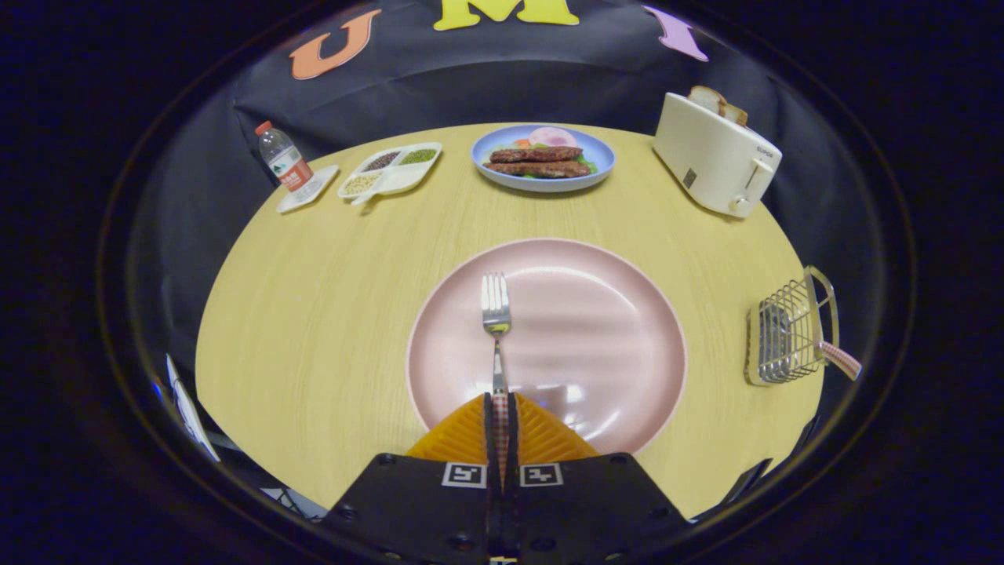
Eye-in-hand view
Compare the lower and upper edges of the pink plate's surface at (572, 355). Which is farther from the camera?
Upper
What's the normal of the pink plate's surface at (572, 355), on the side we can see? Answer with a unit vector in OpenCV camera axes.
(-0.07, -0.50, -0.86)
